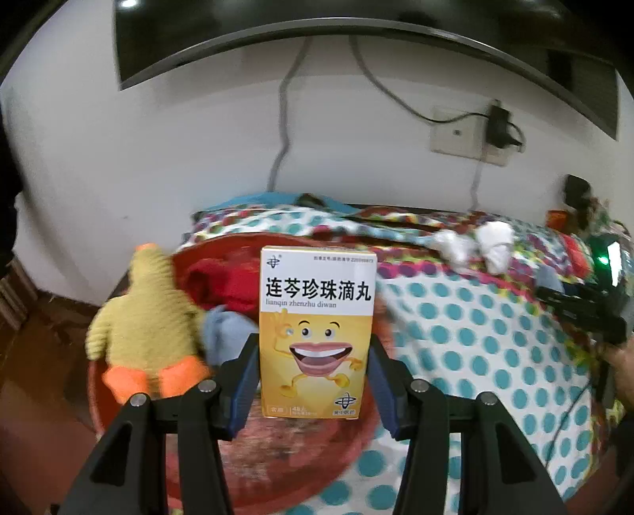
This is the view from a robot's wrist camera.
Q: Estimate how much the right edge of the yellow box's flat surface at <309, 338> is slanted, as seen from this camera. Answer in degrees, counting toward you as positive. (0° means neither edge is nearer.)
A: 0
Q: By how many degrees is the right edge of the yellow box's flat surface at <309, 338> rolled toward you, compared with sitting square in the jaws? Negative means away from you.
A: 0
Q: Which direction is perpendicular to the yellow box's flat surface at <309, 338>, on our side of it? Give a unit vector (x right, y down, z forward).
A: [0.03, -0.02, -1.00]
